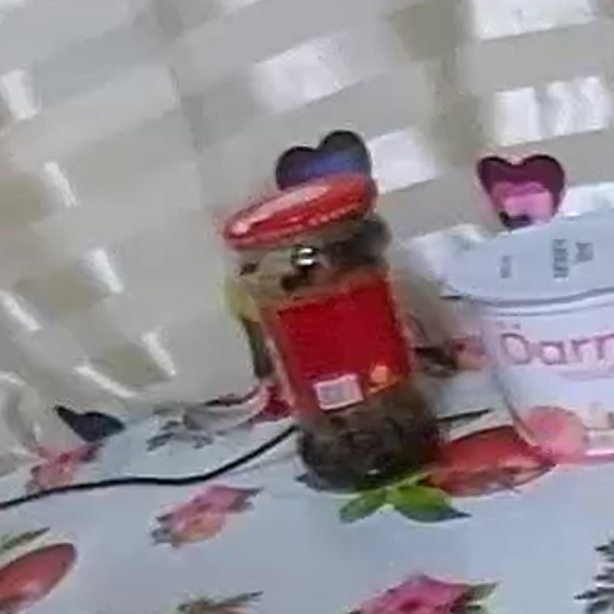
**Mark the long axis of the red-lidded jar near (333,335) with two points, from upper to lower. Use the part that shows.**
(290,186) and (379,485)

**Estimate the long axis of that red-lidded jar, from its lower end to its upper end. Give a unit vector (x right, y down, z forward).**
x=-0.29, y=-0.91, z=-0.28

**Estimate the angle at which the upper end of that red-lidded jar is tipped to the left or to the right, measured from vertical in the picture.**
left by 17 deg

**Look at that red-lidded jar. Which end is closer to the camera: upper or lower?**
upper

